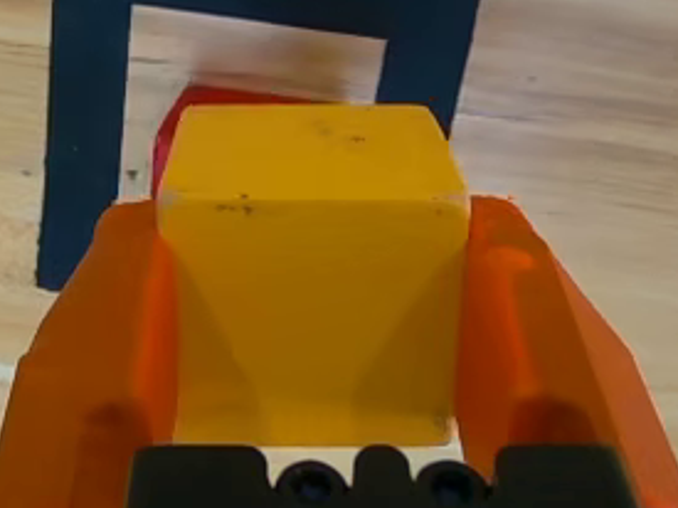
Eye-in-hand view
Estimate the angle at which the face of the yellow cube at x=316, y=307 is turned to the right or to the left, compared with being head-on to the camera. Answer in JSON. {"direction": "right", "degrees": 1}
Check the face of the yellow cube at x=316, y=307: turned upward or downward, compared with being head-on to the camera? Down
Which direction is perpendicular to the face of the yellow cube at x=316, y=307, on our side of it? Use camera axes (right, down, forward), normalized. x=0.04, y=0.49, z=-0.87
